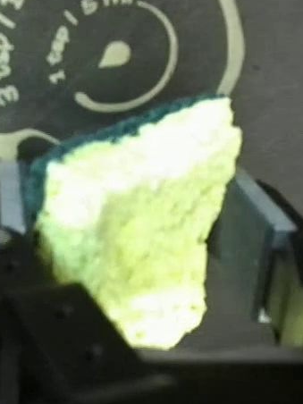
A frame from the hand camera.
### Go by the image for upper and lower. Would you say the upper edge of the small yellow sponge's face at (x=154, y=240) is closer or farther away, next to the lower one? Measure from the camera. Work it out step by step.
Normal (right, down, forward): (0.60, 0.34, -0.73)
Result: closer

